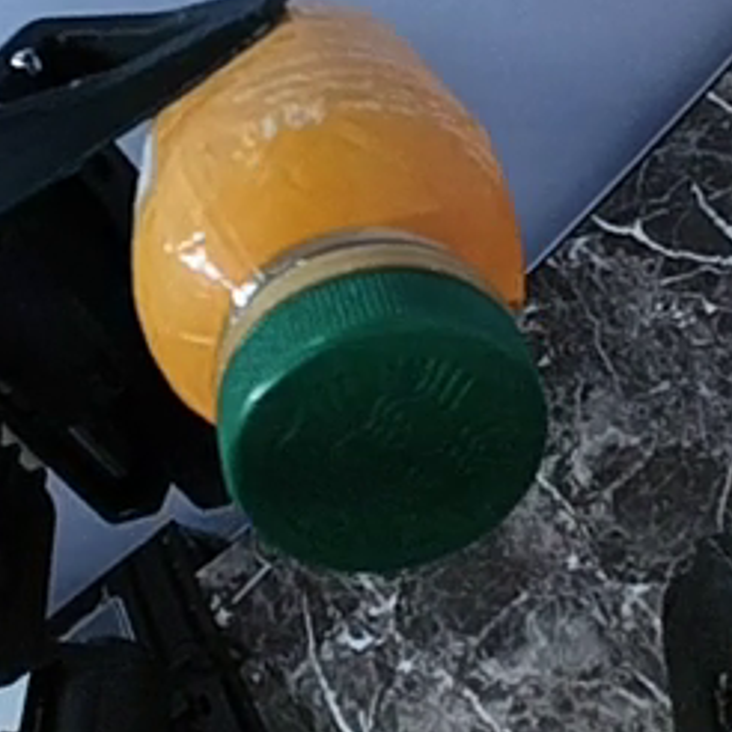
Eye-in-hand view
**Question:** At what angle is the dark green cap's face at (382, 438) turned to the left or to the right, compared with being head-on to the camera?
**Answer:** 12° to the right

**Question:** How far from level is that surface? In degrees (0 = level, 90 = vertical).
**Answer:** 77°

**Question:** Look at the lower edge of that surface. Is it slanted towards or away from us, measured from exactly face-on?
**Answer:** away from us

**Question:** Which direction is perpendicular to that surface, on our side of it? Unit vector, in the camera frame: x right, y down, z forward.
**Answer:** [0.16, 0.47, -0.87]

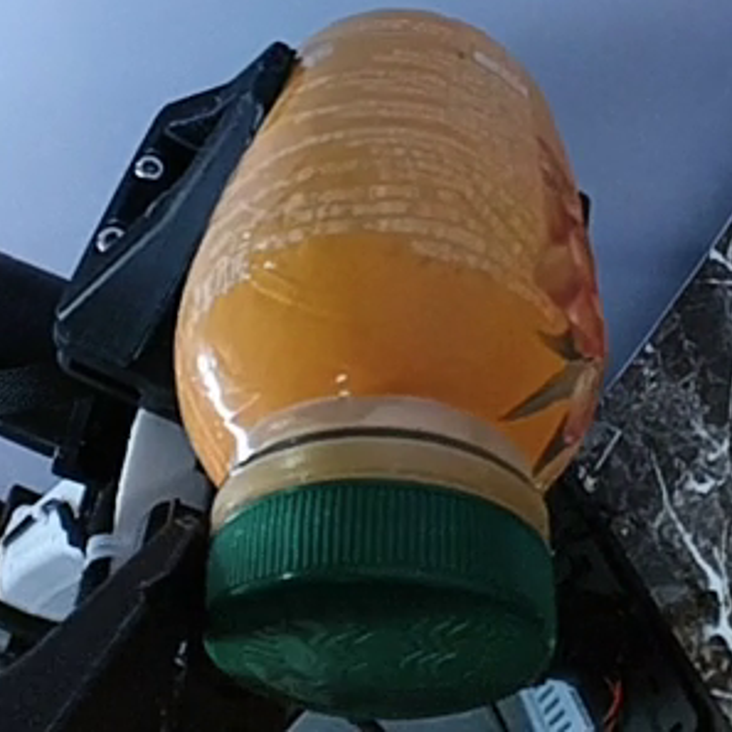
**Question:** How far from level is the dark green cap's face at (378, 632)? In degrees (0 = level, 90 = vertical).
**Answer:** 82°

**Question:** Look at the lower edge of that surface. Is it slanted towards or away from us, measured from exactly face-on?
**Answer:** away from us

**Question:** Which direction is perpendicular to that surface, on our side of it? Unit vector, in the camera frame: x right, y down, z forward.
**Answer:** [-0.07, 0.64, -0.76]

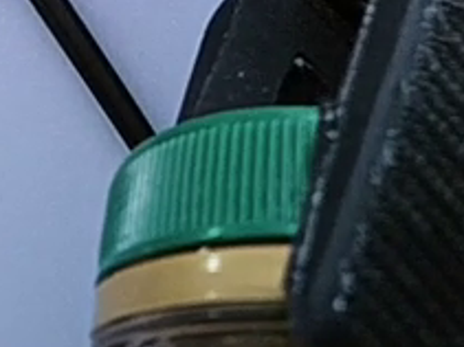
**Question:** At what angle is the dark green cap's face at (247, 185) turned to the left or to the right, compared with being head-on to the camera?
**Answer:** 3° to the left

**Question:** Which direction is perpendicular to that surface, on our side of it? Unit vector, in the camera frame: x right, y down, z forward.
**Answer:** [-0.06, -0.47, -0.88]

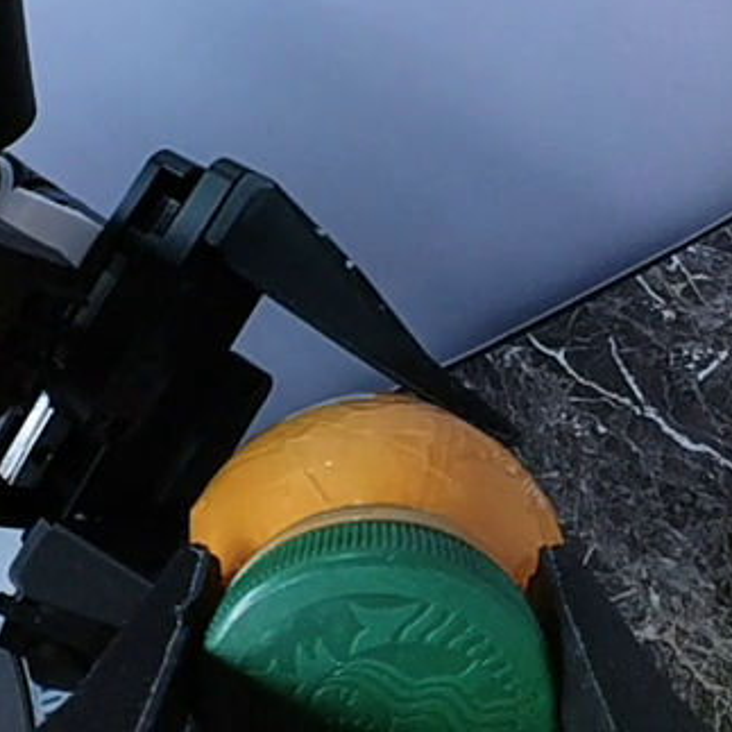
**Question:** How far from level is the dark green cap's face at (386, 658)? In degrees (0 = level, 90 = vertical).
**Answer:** 51°

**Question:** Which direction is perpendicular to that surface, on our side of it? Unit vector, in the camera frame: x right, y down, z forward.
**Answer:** [0.00, 0.06, -1.00]

